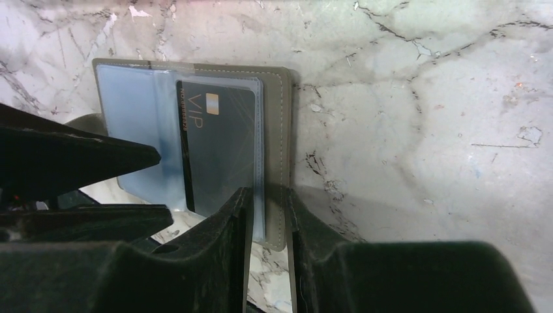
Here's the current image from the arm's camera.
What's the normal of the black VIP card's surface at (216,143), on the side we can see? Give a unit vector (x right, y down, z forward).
(-0.47, 0.31, -0.83)
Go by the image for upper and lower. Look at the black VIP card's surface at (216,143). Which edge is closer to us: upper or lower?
upper
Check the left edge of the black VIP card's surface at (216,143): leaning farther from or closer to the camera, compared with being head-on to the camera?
farther
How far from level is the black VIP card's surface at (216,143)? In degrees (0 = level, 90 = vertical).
2°
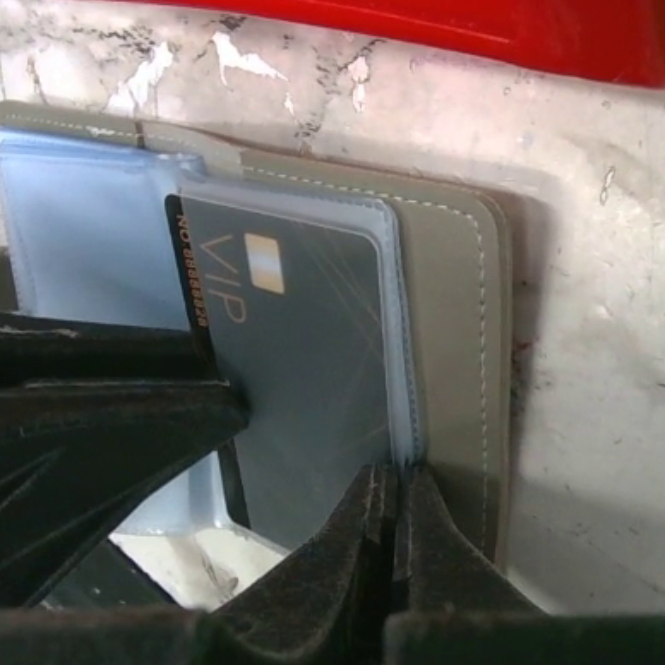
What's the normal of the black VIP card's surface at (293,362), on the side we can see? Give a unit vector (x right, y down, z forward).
(-0.62, 0.34, -0.70)
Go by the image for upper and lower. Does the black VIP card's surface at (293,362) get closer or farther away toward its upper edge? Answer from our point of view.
closer
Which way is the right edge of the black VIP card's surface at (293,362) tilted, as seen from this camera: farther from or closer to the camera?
closer
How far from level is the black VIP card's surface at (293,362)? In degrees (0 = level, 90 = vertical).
5°
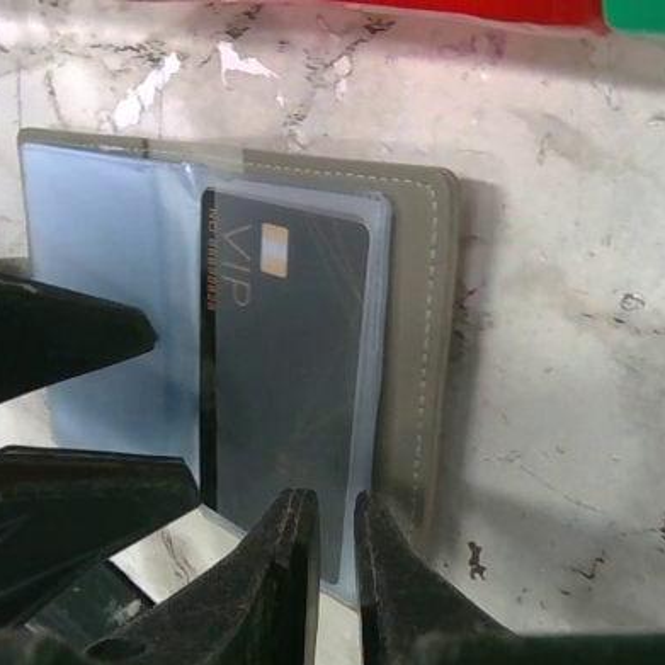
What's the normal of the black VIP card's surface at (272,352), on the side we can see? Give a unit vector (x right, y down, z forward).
(-0.65, 0.15, -0.74)
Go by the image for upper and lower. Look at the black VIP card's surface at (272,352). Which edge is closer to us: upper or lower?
upper
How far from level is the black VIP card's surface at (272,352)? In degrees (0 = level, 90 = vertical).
2°
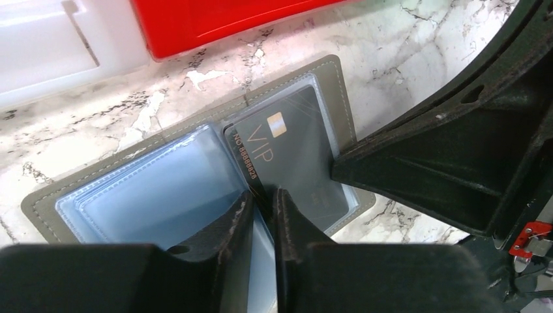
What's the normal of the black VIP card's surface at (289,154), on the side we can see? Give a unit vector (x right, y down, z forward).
(0.43, 0.11, -0.89)
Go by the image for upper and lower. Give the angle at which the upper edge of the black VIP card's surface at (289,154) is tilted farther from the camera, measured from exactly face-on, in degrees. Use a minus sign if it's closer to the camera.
-7
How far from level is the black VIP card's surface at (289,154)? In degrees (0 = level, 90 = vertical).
2°
